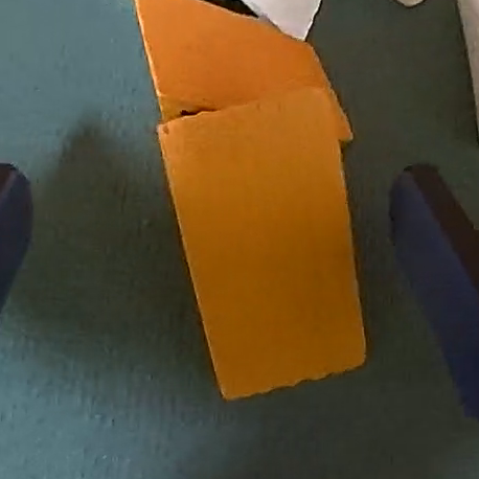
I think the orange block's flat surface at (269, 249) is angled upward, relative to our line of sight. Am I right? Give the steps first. Normal (right, down, forward): (0.09, 0.37, -0.93)
Result: no
